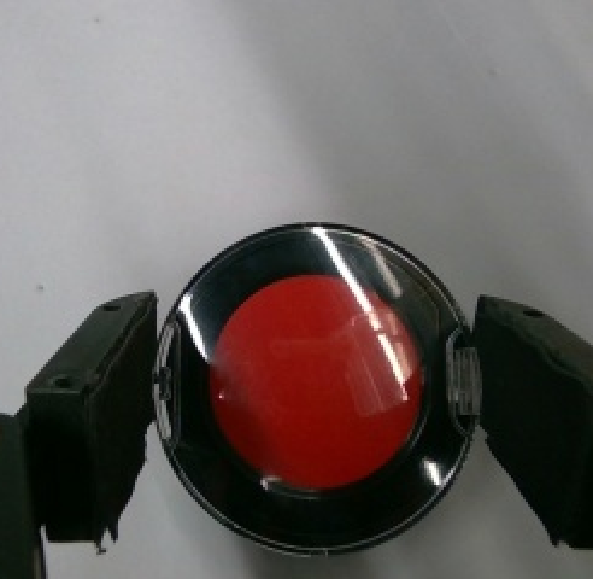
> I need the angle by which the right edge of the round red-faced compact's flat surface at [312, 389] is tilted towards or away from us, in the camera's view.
Away from us by 3°
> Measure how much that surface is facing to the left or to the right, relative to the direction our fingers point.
To the left by 3°
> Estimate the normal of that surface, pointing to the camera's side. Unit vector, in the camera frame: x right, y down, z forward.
[0.03, -0.16, -0.99]
